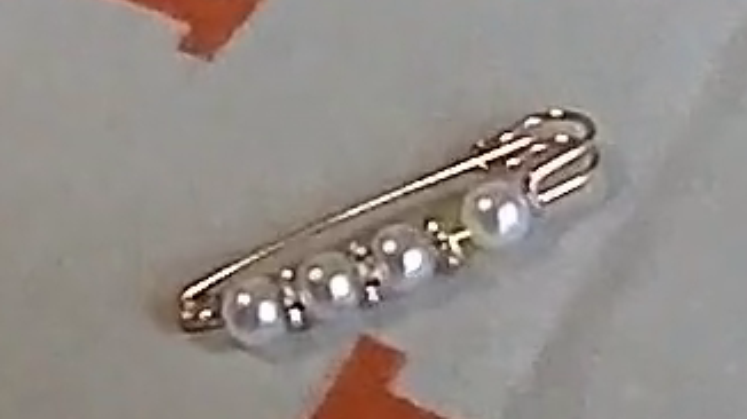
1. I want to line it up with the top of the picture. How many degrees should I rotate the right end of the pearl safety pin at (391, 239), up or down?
turn it down by 24 deg
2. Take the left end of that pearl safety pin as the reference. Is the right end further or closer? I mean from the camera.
further
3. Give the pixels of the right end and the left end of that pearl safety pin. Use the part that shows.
(603, 144) and (179, 336)
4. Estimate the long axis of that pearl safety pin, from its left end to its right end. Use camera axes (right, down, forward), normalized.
(0.90, -0.40, 0.17)
